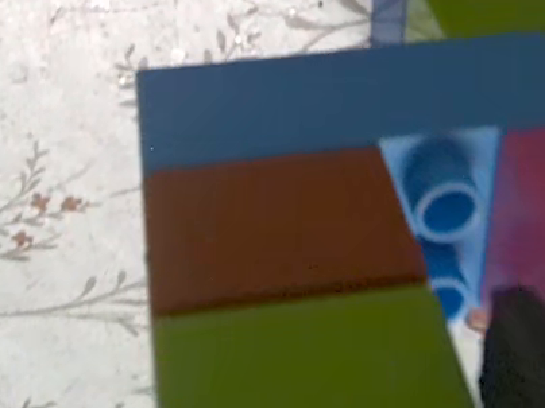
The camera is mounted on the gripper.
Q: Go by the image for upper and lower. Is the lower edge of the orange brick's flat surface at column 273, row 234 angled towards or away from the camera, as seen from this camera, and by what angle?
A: 41 degrees towards the camera
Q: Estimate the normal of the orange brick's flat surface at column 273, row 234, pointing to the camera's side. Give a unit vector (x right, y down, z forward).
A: x=0.01, y=-0.67, z=-0.74
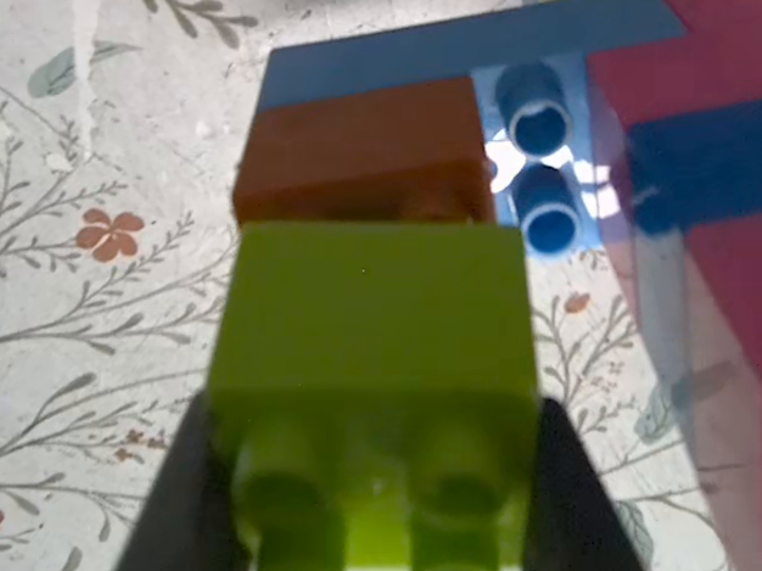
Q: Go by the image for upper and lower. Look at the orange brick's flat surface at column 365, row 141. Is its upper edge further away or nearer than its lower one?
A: Further away
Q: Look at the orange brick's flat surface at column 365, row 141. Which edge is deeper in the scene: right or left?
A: The left edge
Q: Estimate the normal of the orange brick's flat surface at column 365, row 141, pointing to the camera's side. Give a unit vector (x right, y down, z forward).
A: x=-0.16, y=-0.69, z=-0.70
